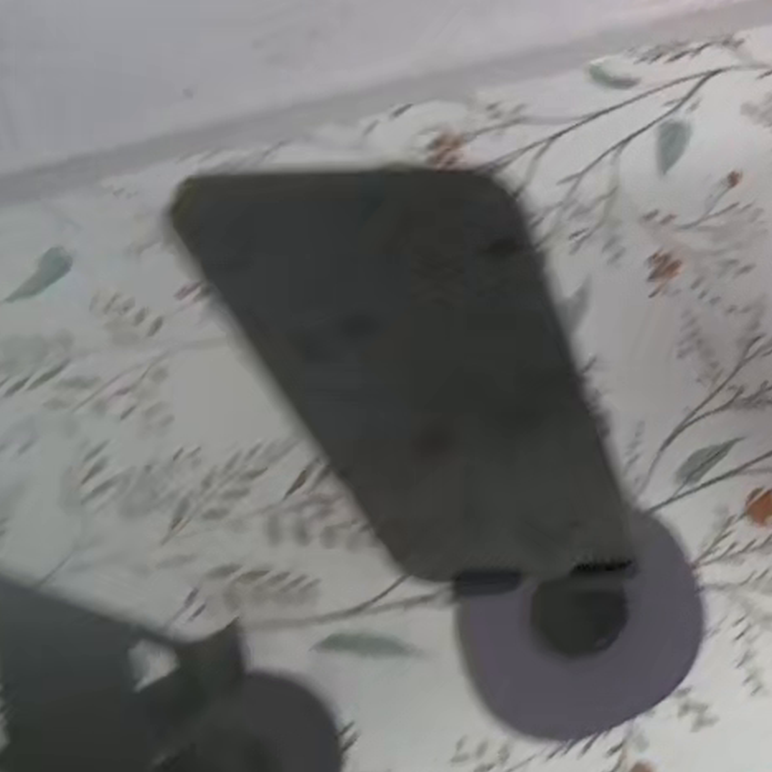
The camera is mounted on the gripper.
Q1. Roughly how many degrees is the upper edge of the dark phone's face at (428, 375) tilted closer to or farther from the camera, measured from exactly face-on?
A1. closer to the camera by 50 deg

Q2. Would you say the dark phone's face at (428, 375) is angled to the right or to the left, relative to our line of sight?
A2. to the left

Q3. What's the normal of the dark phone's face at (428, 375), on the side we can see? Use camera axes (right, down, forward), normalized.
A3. [-0.17, 0.77, -0.62]

